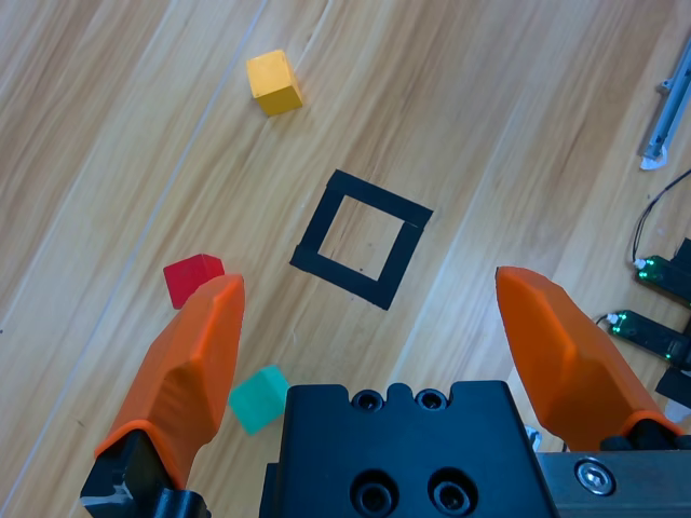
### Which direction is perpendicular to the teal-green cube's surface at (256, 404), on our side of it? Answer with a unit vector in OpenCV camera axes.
(-0.12, -0.17, -0.98)

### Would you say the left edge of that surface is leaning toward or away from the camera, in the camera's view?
away

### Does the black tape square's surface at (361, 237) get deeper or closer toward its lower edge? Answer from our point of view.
closer

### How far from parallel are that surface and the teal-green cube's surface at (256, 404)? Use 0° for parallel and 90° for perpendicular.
2 degrees

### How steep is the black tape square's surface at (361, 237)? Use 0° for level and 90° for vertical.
0 degrees

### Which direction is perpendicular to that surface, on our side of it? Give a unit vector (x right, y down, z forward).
(-0.14, -0.14, -0.98)

